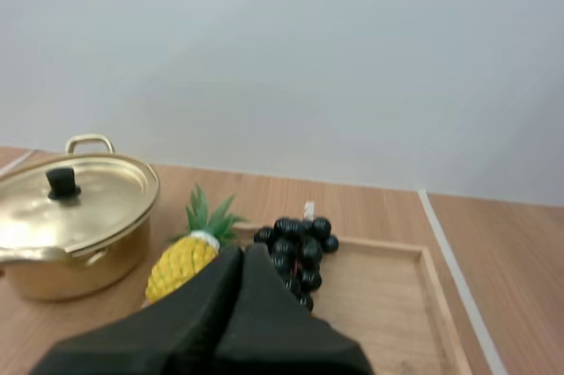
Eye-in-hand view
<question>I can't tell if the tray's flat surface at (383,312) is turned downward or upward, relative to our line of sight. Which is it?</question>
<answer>up</answer>
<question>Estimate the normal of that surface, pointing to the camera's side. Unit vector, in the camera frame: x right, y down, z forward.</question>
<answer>[0.04, -0.83, -0.55]</answer>
